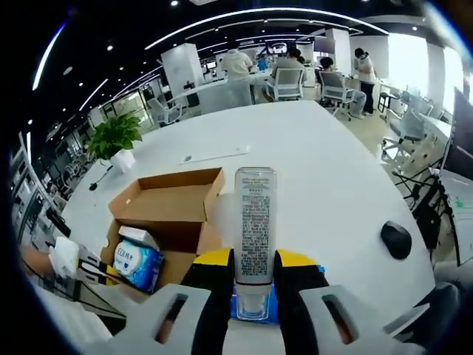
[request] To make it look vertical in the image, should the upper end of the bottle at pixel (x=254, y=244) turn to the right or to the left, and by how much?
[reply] Turn it 1° to the left
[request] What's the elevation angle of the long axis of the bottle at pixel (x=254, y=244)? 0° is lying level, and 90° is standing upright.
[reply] 39°
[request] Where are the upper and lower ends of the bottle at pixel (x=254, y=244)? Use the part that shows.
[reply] (x=255, y=167) and (x=251, y=319)
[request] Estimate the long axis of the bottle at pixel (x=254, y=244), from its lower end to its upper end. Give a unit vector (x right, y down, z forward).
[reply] (0.03, -0.99, 0.14)
